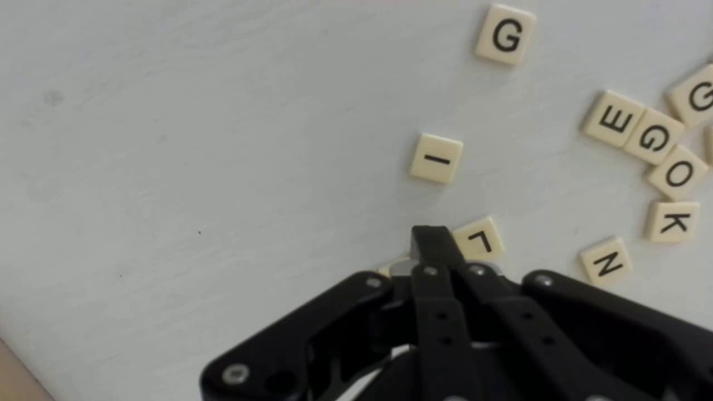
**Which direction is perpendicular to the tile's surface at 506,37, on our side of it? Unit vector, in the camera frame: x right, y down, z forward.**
(-0.04, 0.29, -0.95)

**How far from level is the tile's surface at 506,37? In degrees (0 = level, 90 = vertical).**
3 deg.

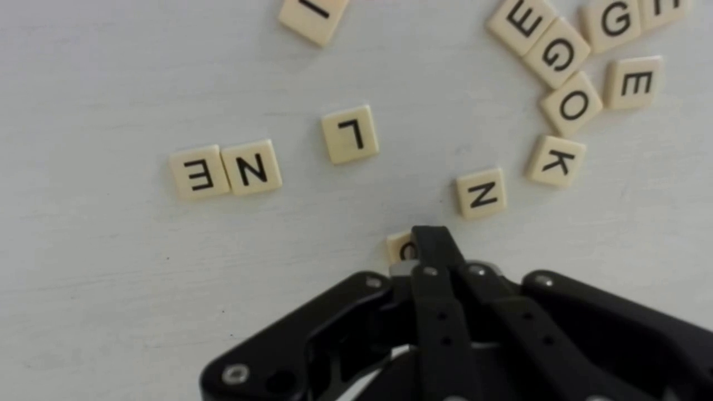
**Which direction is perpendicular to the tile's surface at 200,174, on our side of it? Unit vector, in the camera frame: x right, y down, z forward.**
(0.08, 0.33, -0.94)

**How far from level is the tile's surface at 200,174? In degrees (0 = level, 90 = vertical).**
2 deg.

